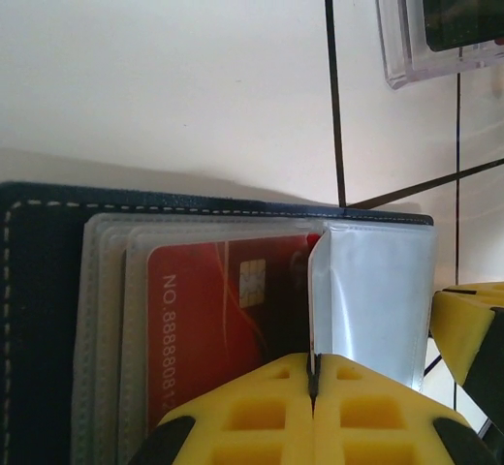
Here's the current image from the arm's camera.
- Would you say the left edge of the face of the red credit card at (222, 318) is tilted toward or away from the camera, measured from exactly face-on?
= Toward.
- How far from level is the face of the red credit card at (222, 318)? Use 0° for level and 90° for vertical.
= 3 degrees.
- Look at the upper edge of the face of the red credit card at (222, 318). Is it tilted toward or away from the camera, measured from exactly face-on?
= Toward.
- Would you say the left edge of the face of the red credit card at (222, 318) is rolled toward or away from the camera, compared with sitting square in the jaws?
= Toward.
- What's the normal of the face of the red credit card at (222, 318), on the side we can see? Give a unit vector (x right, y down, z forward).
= [0.65, 0.08, -0.75]
